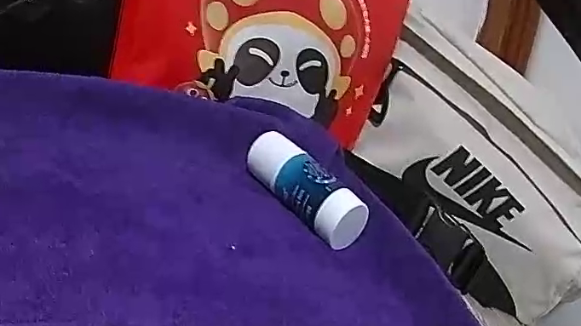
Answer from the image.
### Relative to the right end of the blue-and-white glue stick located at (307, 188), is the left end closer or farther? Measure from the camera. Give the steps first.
Ends: left (254, 141); right (357, 238)
Axis, right to left (right, down, forward): x=-0.67, y=-0.56, z=0.48
Result: Farther.

